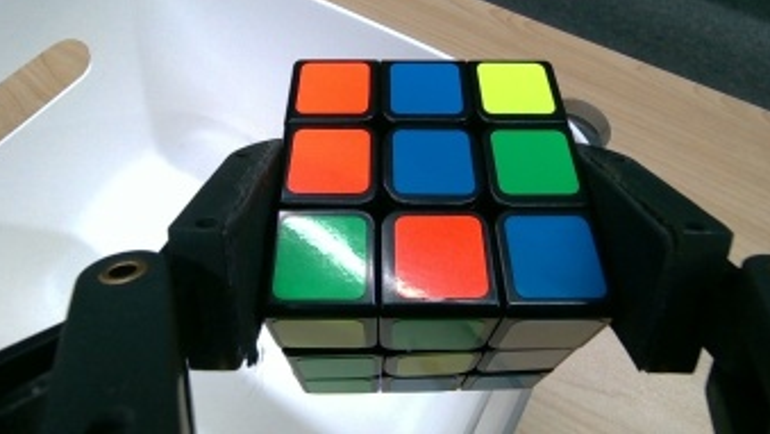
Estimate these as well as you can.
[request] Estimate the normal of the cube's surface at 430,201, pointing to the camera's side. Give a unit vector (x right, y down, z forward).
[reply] [0.00, -0.46, -0.89]
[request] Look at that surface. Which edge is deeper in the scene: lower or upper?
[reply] the upper edge
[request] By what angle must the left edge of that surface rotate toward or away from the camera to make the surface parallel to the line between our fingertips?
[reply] 0°
